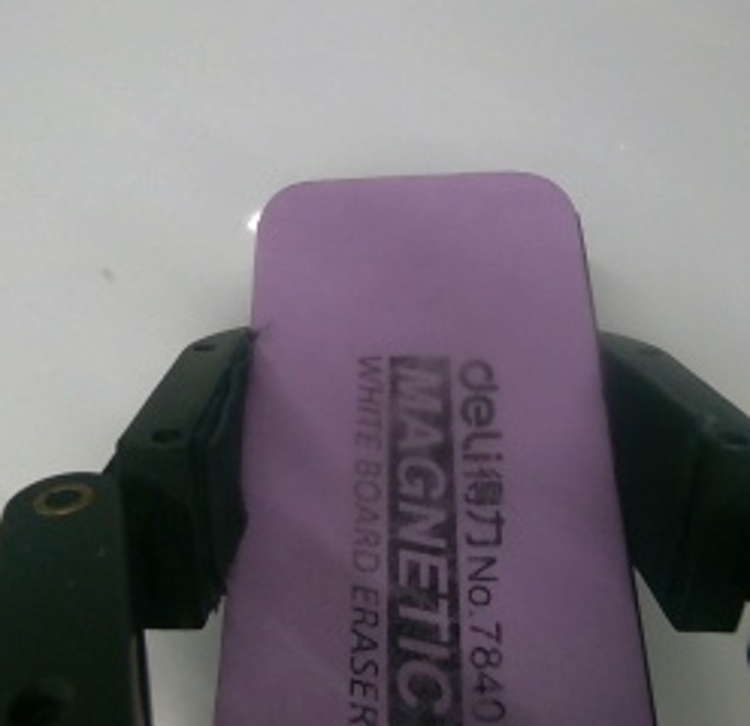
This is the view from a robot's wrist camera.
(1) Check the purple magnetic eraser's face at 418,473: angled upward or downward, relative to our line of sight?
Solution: Up.
